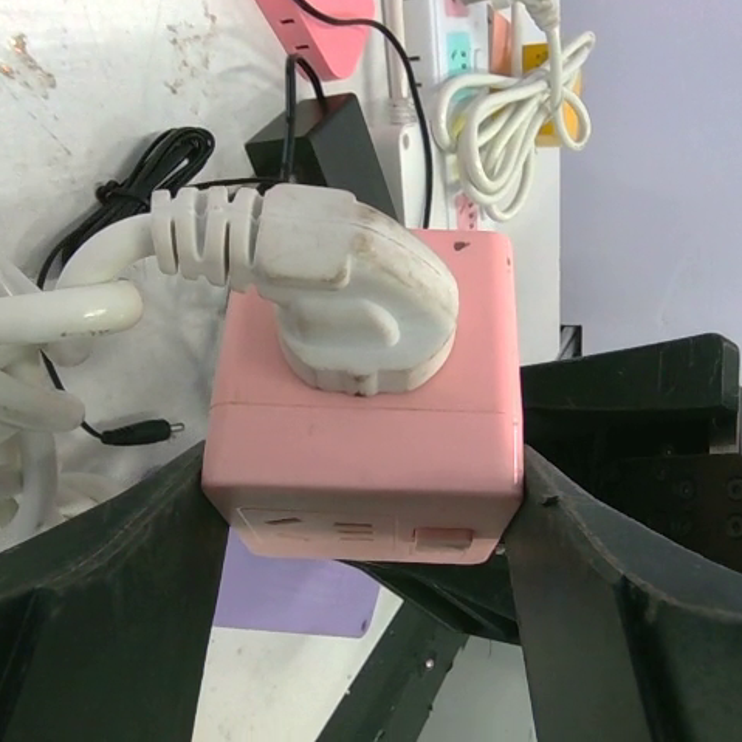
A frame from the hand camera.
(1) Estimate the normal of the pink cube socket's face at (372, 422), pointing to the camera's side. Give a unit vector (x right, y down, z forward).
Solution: (0.02, -0.38, -0.93)
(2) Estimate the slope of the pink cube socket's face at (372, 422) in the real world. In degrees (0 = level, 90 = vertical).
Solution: 65°
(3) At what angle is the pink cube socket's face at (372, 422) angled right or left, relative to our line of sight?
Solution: right by 1°
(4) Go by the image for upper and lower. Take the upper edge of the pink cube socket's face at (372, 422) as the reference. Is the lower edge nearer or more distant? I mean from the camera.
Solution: nearer
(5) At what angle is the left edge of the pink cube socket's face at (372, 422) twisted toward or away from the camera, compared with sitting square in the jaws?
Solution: toward the camera by 3°
